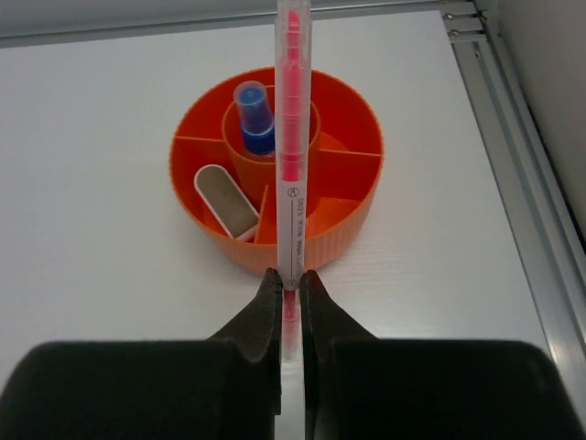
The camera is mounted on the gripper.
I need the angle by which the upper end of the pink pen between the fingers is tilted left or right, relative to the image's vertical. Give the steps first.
Ends: upper 294,0; lower 289,319
Result: 1° right
